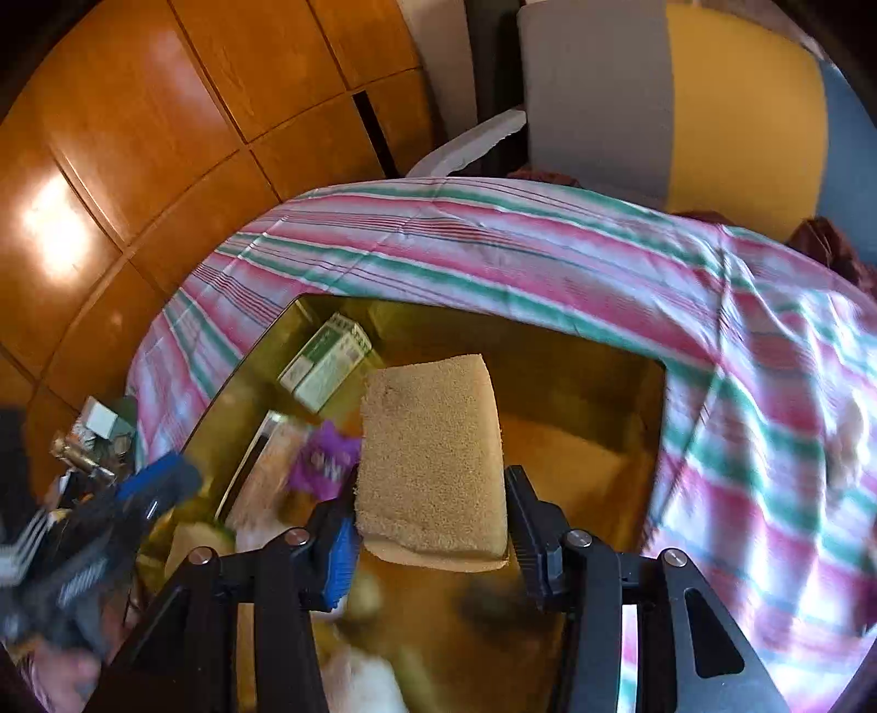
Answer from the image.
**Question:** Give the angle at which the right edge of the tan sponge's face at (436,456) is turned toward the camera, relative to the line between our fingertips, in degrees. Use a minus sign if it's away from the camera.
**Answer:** 11

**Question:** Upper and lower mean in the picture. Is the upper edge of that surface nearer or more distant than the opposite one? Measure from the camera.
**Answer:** More distant.

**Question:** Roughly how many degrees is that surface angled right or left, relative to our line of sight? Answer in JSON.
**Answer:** {"direction": "left", "degrees": 14}

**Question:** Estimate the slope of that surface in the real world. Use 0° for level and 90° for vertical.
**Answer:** 14 deg.

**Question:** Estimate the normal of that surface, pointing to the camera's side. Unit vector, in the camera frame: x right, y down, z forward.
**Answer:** [-0.19, -0.77, -0.61]

